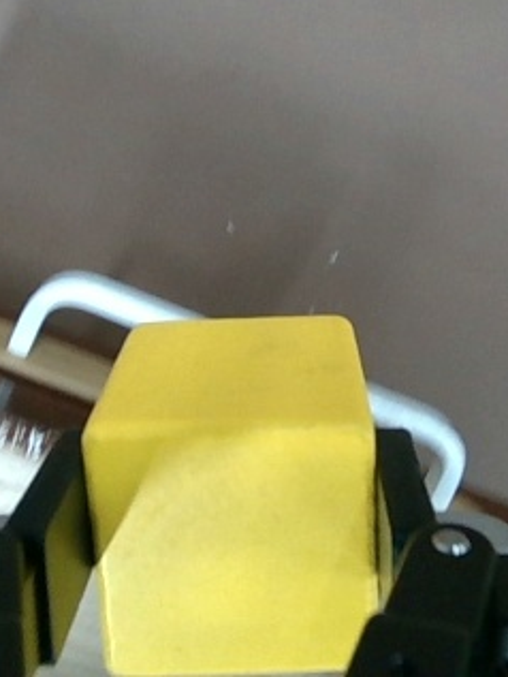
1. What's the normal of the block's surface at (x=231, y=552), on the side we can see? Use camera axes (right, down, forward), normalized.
[-0.07, 0.34, -0.94]
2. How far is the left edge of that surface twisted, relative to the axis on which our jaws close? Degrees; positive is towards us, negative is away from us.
-2
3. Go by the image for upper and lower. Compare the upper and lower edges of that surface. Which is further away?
the lower edge
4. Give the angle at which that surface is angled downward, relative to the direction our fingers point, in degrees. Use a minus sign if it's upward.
2
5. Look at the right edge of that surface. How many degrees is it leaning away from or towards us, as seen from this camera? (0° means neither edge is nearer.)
6° towards us
